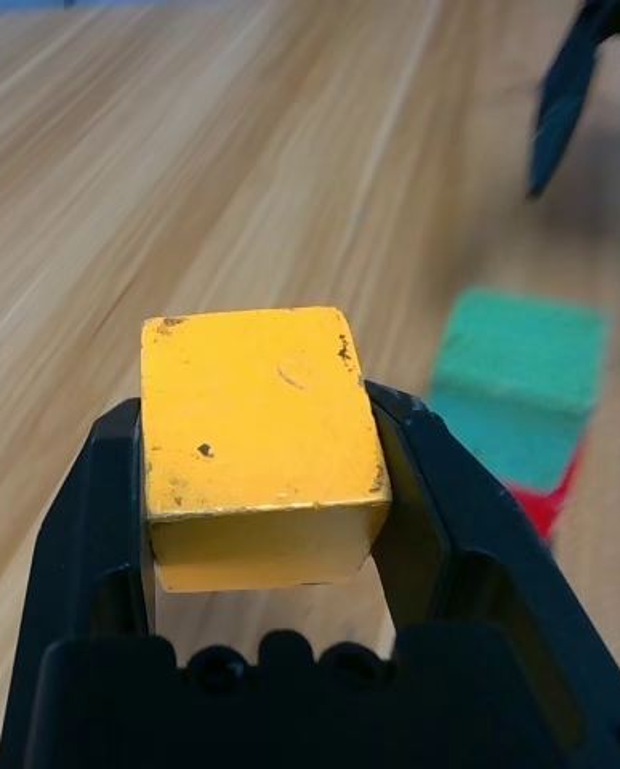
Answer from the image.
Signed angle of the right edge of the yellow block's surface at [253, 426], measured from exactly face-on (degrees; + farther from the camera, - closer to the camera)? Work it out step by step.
Normal (right, down, forward): (0.11, -0.59, -0.80)
Result: 3

